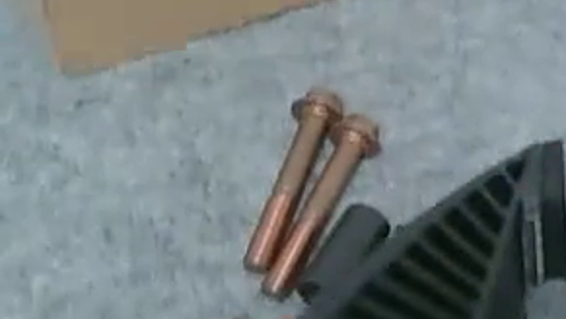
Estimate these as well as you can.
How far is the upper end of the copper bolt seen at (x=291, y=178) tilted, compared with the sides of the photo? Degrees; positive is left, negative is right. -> -21
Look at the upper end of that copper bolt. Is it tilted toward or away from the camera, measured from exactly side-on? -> Away from the camera
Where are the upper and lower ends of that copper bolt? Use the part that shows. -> (x=325, y=90) and (x=255, y=272)
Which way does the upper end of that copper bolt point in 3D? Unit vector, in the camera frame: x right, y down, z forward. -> [0.28, -0.81, 0.51]
